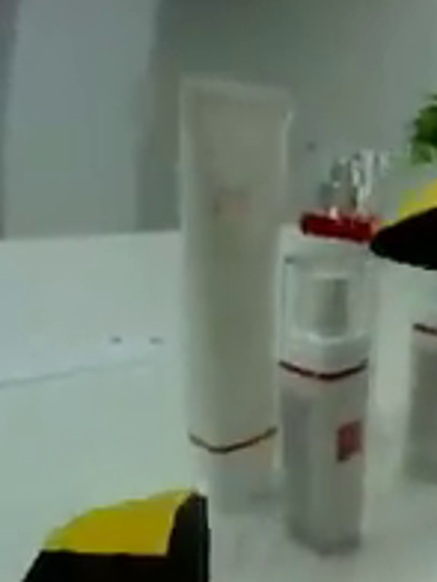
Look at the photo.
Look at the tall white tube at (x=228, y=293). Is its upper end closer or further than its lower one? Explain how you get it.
Ends: upper (x=235, y=80); lower (x=237, y=506)
Axis, lower to upper (right, down, forward): (0.00, -0.98, -0.20)
Result: Closer.

